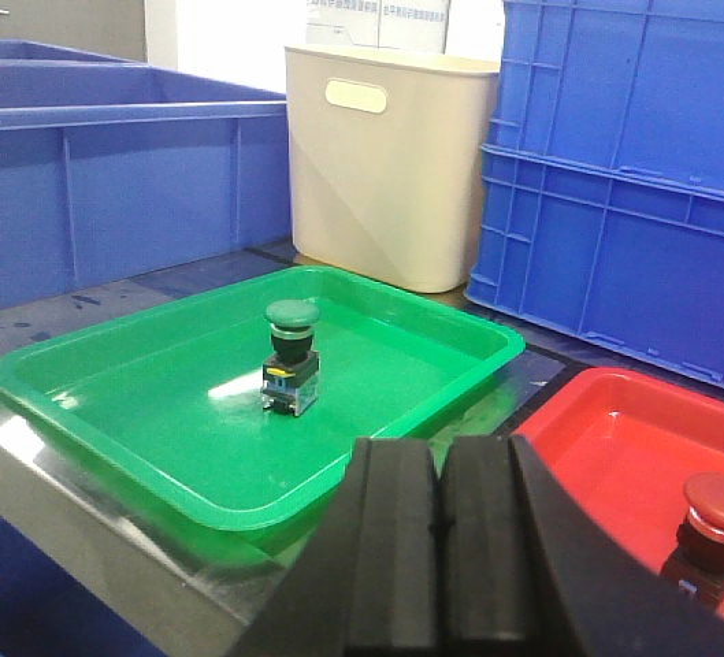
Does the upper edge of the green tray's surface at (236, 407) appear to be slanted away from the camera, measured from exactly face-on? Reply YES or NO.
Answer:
YES
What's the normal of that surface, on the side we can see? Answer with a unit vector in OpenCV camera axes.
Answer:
(0.06, -0.91, -0.42)
